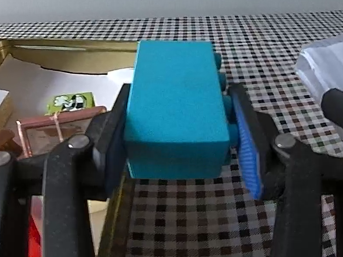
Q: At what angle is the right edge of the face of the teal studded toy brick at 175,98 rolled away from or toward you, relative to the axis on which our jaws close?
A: 0°.
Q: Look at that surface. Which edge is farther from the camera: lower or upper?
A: Upper.
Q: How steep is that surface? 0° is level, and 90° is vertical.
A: 13°.
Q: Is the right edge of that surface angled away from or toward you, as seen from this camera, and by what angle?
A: 0°.
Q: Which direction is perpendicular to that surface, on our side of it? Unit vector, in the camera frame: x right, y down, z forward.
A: x=-0.01, y=-0.54, z=-0.84
